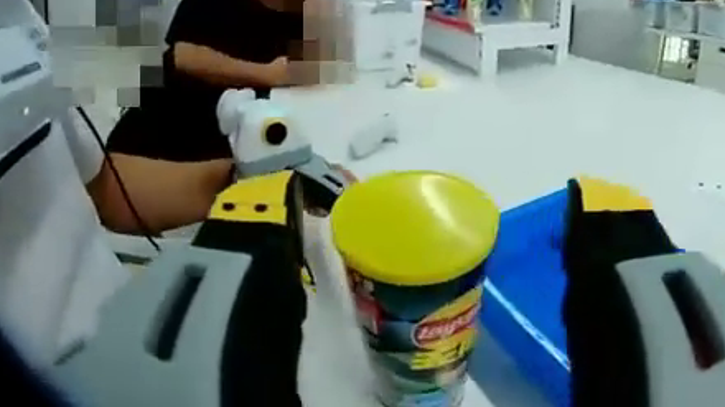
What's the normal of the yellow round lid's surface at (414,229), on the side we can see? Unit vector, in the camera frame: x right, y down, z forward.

(-0.10, -0.73, -0.67)

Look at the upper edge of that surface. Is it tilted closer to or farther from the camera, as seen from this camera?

farther

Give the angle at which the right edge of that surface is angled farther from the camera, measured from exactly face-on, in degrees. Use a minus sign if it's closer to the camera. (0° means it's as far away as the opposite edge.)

-3

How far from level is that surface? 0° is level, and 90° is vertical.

6 degrees

